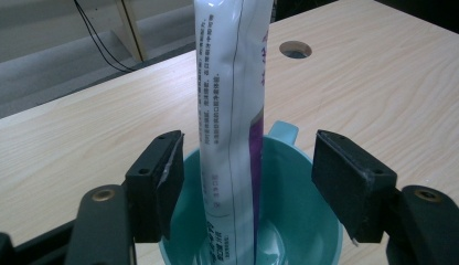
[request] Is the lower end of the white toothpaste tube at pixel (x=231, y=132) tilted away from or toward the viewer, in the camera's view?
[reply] Away from the viewer
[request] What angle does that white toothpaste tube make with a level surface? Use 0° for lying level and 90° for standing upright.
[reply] 59 deg
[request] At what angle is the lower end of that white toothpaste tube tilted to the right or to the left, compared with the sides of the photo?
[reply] 1 deg to the right
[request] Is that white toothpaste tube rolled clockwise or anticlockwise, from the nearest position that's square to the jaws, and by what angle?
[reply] 1 deg anticlockwise
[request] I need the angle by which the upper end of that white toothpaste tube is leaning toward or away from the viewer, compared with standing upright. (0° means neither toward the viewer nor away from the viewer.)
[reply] 31 deg away from the viewer
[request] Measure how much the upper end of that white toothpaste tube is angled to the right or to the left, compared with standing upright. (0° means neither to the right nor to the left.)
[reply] 1 deg to the left
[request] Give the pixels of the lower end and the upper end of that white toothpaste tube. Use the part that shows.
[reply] (x=232, y=264) and (x=230, y=0)
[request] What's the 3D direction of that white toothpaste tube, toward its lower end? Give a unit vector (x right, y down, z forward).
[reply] x=0.01, y=0.94, z=0.34
